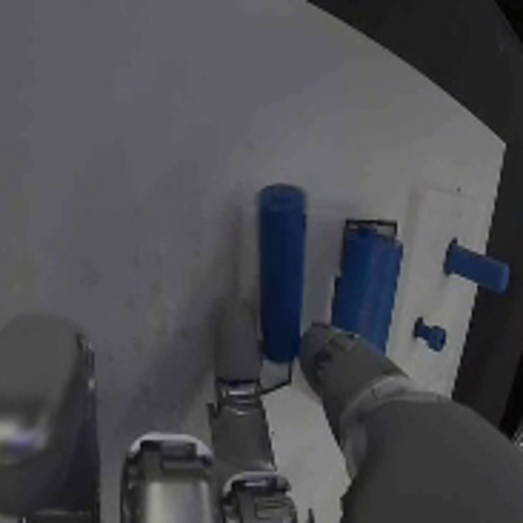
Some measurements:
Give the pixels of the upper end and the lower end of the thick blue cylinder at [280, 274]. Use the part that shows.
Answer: [282, 186] and [278, 361]
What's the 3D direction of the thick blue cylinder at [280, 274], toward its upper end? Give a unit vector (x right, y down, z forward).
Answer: [0.00, -0.93, -0.36]
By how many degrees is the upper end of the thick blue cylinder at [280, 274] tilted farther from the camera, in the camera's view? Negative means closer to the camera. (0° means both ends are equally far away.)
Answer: -23
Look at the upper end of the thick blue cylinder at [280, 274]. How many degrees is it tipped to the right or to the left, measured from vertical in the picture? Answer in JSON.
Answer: {"direction": "right", "degrees": 1}
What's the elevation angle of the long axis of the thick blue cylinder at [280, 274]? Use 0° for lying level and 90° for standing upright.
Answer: 6°.
